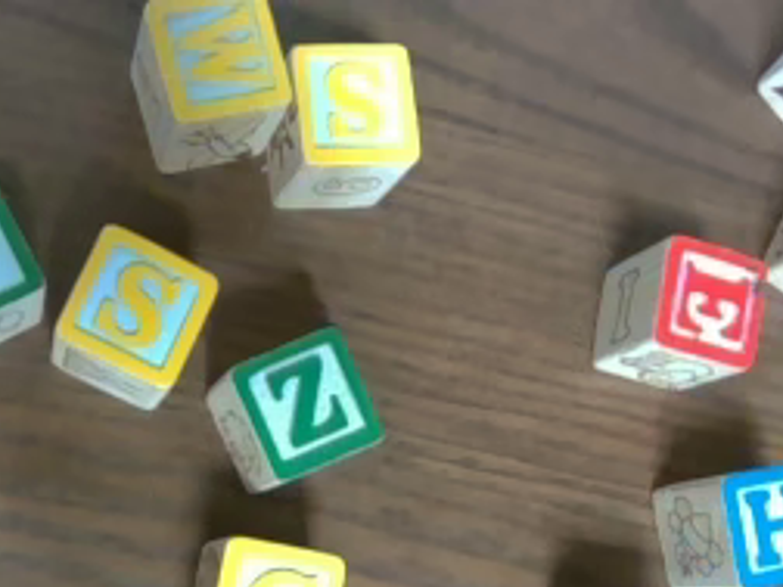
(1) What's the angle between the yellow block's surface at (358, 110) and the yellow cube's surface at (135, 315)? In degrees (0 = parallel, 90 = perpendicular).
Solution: 1 deg
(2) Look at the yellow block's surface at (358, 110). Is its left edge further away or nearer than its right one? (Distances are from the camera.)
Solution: Nearer
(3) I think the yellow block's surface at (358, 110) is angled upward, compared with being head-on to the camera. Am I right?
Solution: Yes
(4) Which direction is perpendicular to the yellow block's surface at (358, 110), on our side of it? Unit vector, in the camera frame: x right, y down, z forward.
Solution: (0.34, -0.26, -0.91)
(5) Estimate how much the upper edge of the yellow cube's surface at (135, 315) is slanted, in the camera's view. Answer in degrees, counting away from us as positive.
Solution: 15
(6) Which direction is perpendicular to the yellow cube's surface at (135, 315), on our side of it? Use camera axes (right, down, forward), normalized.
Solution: (0.34, -0.27, -0.90)
